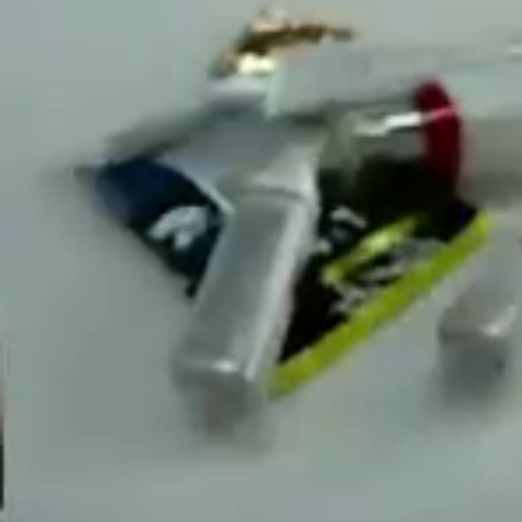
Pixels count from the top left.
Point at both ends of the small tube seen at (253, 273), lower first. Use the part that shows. (205, 419) and (303, 126)
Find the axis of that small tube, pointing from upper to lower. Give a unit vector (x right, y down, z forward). x=-0.26, y=0.76, z=-0.60
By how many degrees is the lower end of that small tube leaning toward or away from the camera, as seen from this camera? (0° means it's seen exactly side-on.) 38° toward.
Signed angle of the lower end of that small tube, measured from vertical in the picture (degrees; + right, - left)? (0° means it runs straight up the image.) -19
